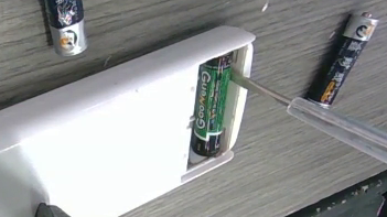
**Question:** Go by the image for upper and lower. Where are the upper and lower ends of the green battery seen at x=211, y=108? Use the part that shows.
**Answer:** x=218, y=52 and x=203, y=162

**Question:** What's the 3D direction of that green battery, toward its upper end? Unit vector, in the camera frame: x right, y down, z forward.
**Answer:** (0.07, -0.85, -0.52)

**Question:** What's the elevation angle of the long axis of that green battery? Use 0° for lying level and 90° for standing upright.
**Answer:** 0°

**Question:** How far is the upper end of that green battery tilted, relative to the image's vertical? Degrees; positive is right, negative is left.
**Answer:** 7

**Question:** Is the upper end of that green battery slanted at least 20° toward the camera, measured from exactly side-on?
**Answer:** Yes

